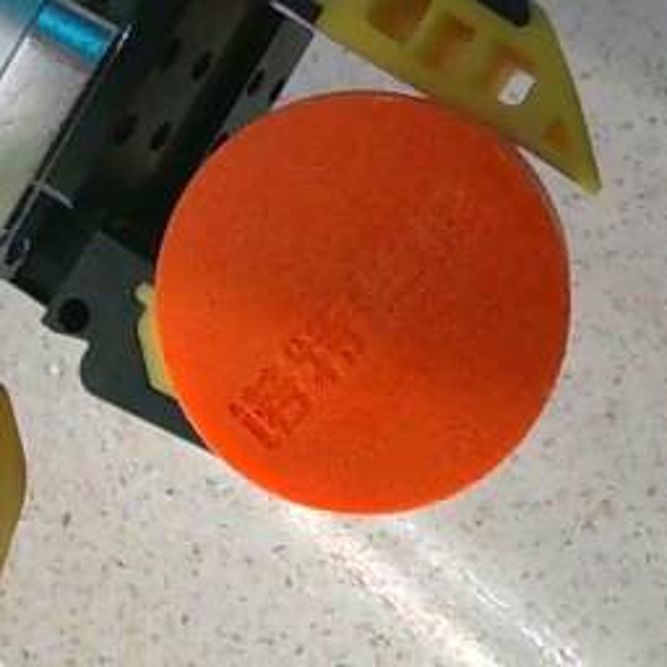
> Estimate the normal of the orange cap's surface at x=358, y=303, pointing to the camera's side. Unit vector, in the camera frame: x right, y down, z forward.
x=-0.15, y=0.19, z=-0.97
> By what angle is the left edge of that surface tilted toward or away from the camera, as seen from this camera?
Away from the camera by 7 degrees
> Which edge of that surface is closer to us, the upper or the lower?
The upper edge
